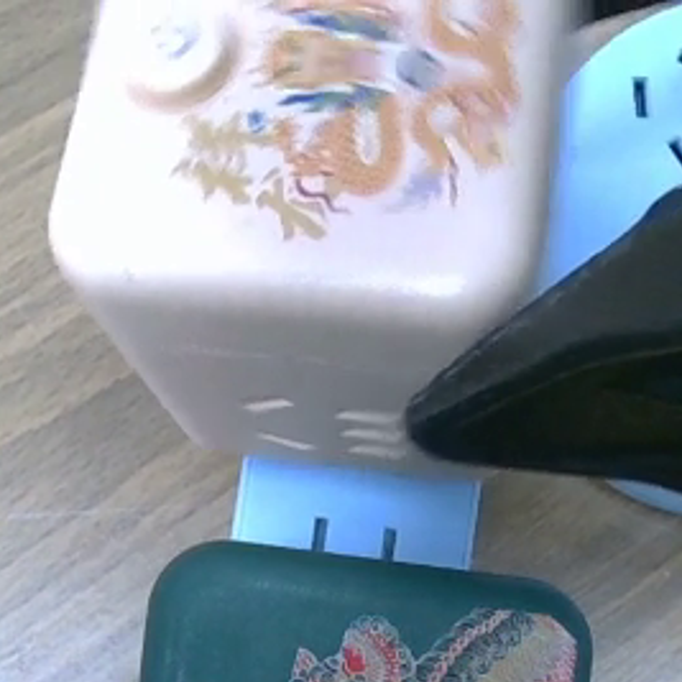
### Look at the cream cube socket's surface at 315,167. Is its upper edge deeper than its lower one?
Yes

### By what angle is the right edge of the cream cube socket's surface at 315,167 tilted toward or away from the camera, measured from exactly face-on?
Toward by 4 degrees

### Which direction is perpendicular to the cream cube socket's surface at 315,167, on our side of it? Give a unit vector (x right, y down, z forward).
[-0.04, -0.39, -0.92]

